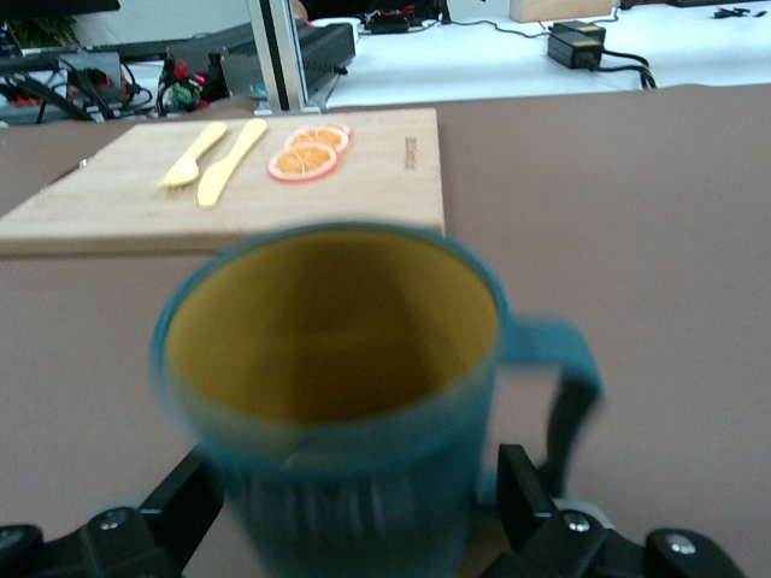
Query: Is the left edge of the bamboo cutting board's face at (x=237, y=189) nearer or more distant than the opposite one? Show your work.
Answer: Normal (right, down, forward): (-0.07, -0.79, -0.62)
Result: More distant
